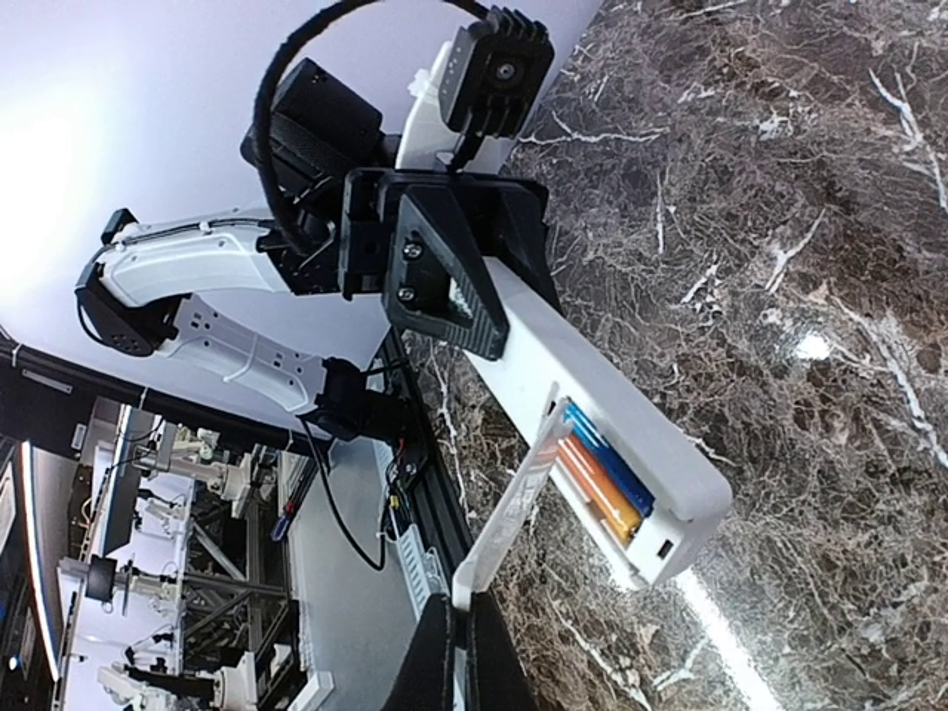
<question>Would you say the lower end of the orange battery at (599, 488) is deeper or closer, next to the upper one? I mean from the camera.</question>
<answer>closer</answer>
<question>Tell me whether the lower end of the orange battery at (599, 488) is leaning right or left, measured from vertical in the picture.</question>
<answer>right</answer>
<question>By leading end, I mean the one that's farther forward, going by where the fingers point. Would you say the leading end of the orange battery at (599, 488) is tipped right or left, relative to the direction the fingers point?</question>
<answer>left</answer>
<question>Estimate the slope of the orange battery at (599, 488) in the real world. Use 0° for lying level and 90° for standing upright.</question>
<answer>6 deg</answer>
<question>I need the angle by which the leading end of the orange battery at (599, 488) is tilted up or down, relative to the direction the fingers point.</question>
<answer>up by 10 deg</answer>
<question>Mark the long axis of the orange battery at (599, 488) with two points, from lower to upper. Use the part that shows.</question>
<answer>(636, 535) and (562, 441)</answer>
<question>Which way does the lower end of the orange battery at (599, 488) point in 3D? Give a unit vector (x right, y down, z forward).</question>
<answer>[0.40, 0.53, -0.75]</answer>
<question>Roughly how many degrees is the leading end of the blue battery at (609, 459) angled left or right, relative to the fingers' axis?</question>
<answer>left by 22 deg</answer>
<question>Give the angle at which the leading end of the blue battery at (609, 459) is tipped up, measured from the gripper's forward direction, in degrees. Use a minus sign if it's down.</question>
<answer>11</answer>
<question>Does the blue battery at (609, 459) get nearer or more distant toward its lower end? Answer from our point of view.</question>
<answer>nearer</answer>
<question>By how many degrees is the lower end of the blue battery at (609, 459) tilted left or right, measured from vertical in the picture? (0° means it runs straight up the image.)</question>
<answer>right by 39 deg</answer>
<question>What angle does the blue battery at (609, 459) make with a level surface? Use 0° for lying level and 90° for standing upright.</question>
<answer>6 deg</answer>
